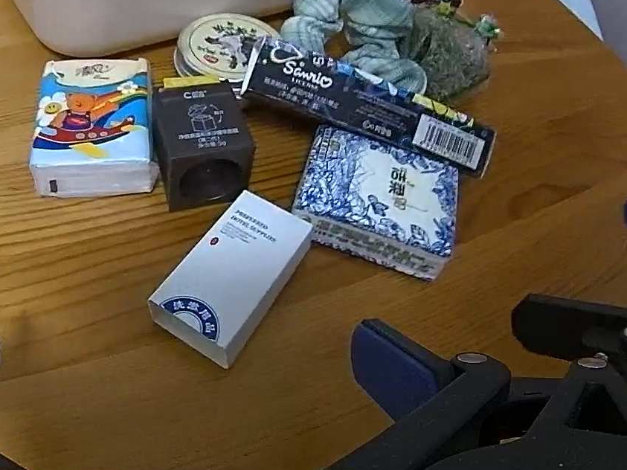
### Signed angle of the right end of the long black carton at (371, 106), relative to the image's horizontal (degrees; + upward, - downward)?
-21

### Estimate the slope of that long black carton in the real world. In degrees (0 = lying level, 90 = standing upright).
11 degrees

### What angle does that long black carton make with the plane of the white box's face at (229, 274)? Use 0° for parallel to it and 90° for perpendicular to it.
11 degrees

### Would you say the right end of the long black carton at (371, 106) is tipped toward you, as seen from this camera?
no

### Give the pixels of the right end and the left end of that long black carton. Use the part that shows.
(490, 154) and (249, 62)

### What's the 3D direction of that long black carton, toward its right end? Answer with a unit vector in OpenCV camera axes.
x=0.91, y=0.29, z=0.29

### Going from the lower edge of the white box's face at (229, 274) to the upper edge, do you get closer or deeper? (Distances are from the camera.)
deeper

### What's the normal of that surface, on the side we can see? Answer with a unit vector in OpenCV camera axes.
x=0.22, y=-0.54, z=-0.81

